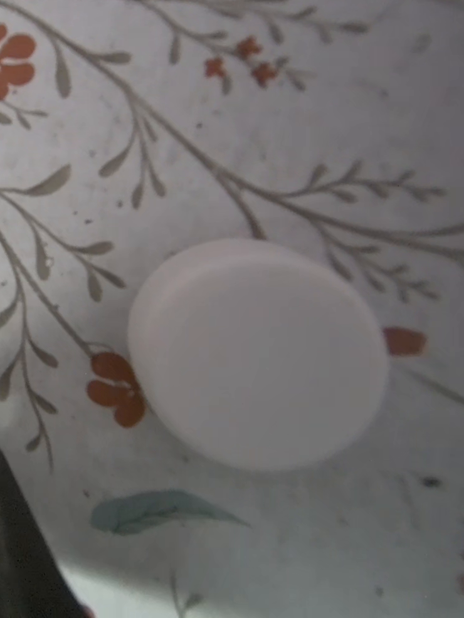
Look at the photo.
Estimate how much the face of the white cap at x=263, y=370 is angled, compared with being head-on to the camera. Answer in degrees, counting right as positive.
21
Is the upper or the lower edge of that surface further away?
Lower
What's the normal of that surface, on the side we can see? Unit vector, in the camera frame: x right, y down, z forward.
x=0.32, y=0.21, z=-0.92
